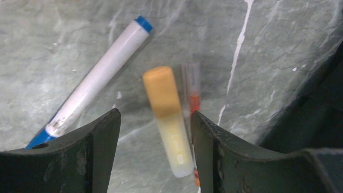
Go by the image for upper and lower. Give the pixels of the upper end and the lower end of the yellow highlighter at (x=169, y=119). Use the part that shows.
(x=155, y=68) and (x=185, y=176)
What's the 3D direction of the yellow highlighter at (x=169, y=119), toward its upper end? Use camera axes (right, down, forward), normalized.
(-0.22, -0.85, -0.48)
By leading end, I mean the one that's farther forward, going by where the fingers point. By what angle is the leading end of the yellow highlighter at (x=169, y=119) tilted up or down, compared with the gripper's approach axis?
up by 66 degrees
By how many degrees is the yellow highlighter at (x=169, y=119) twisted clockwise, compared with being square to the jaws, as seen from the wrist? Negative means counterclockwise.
-15
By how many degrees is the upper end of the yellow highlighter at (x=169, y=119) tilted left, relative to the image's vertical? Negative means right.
15
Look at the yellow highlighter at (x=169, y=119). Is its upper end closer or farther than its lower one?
closer
